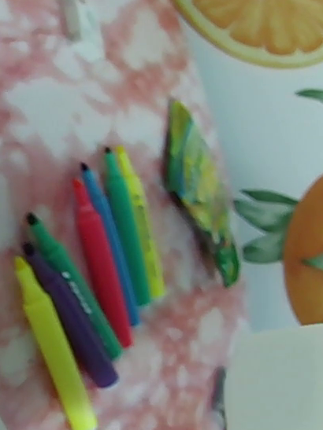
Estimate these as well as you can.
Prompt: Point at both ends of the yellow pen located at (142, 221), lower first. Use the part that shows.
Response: (159, 297) and (121, 145)

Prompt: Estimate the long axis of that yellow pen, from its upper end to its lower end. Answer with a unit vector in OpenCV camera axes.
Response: (0.26, 0.96, 0.06)

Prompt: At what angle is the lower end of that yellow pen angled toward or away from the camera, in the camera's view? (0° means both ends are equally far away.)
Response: Away by 4 deg

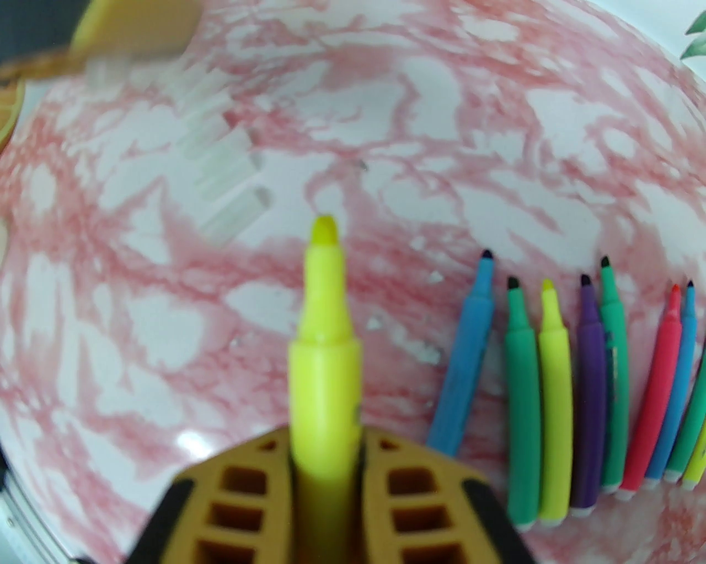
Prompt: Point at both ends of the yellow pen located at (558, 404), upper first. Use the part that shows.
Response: (546, 279) and (550, 526)

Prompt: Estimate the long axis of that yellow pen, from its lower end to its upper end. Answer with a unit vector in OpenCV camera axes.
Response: (0.00, -0.94, 0.33)

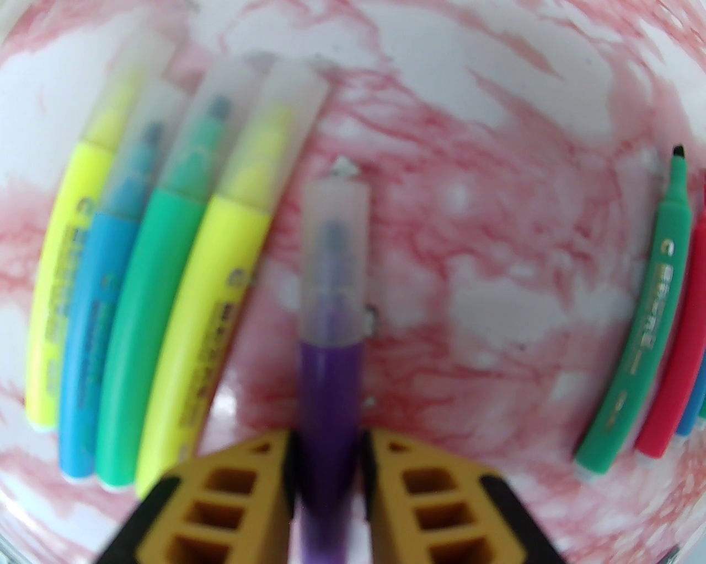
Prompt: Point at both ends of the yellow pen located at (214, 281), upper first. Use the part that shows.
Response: (305, 66) and (156, 501)

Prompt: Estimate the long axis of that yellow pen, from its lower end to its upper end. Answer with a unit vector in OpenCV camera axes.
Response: (0.36, -0.93, -0.04)

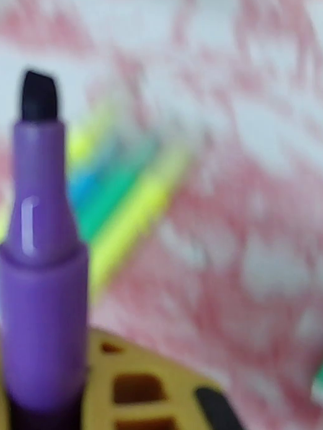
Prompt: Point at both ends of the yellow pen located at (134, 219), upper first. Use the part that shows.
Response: (183, 146) and (81, 290)

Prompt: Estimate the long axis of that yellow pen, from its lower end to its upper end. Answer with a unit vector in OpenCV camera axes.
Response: (0.54, -0.81, 0.22)

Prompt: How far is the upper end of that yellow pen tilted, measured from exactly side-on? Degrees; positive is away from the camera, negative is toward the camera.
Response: 11

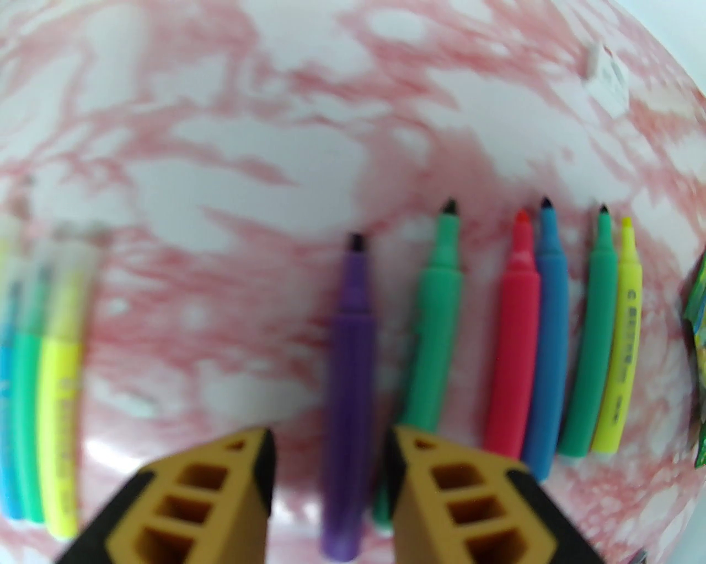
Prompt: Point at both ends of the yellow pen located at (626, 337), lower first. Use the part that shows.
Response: (602, 454) and (627, 217)

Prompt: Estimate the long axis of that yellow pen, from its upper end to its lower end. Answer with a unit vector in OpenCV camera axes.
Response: (-0.17, 0.98, -0.14)

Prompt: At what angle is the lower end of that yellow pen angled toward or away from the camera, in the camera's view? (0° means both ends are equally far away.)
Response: Toward by 4 deg

